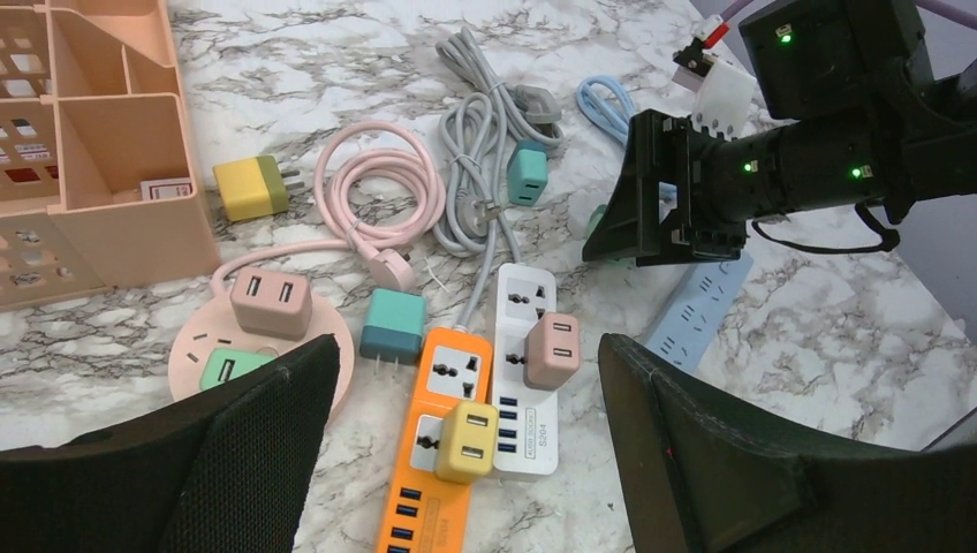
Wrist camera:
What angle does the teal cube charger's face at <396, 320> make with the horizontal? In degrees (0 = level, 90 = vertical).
2 degrees
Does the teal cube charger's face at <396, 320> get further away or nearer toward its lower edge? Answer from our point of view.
nearer
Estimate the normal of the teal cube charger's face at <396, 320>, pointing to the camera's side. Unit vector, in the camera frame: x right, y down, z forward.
[0.27, -0.51, -0.82]
